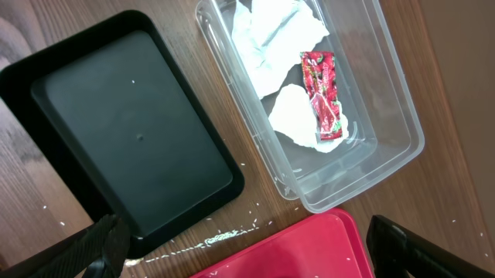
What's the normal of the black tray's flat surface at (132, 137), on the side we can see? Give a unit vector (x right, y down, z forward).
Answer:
x=0.22, y=0.07, z=-0.97
